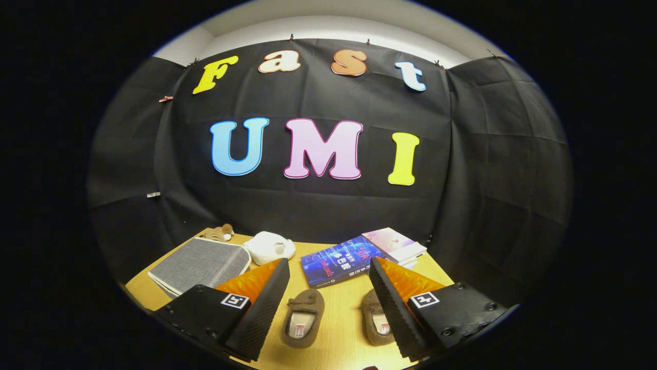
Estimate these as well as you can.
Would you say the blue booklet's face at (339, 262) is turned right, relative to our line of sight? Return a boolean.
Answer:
false
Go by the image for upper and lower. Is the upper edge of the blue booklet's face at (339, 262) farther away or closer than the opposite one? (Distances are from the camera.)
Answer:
farther away
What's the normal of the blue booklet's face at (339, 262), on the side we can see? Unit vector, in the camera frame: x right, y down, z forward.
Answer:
[-0.21, -0.94, -0.28]
